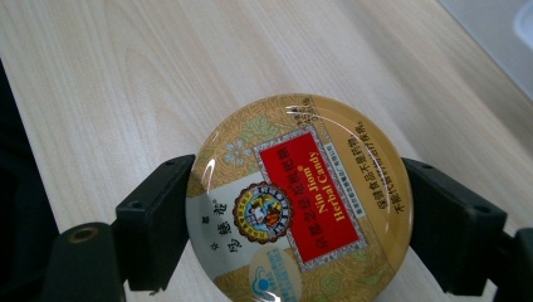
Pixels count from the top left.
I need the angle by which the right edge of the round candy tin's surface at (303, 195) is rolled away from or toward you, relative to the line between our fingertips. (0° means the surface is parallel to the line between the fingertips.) toward by 2 degrees
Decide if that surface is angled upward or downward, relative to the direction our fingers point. up
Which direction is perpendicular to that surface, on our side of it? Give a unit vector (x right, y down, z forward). [-0.03, -0.23, -0.97]
